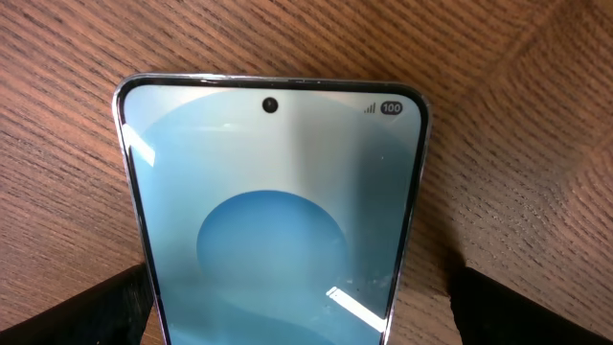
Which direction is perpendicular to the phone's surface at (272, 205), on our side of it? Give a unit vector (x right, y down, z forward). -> [-0.01, 0.39, -0.92]
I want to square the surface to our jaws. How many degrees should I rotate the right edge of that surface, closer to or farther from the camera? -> 0°
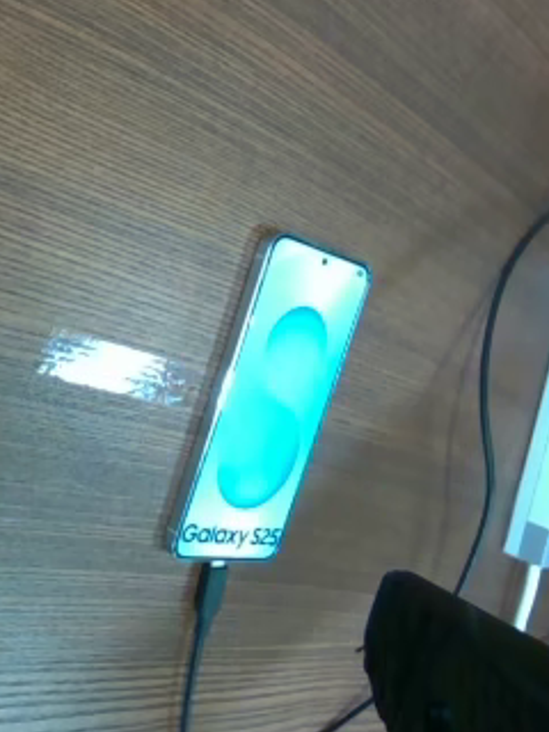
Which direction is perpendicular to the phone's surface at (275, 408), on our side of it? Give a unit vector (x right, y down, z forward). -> [0.72, 0.26, -0.64]
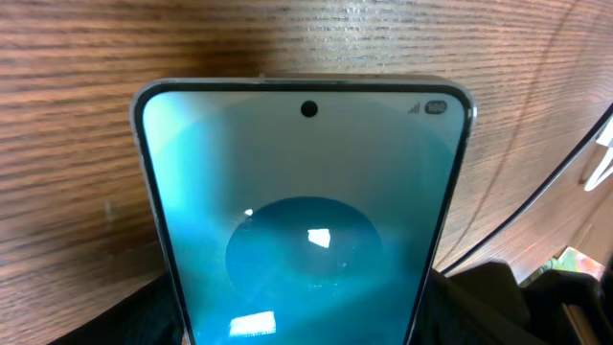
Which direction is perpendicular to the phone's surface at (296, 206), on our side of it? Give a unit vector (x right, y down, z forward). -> [0.11, 0.45, -0.88]
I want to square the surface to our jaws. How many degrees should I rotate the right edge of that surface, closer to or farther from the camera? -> Turn it 6° closer to the camera
